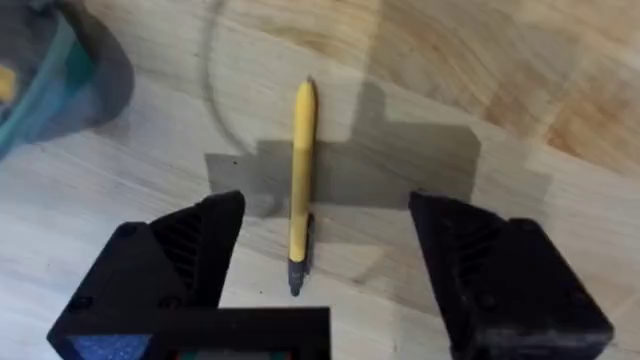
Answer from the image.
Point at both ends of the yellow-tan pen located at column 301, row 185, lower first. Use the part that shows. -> column 295, row 295 and column 307, row 78
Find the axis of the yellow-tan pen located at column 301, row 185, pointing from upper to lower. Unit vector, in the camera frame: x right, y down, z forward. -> [-0.07, 0.87, 0.49]
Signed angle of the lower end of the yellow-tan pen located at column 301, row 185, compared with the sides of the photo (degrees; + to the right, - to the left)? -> -3
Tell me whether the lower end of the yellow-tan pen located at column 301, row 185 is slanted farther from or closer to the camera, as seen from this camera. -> Farther.
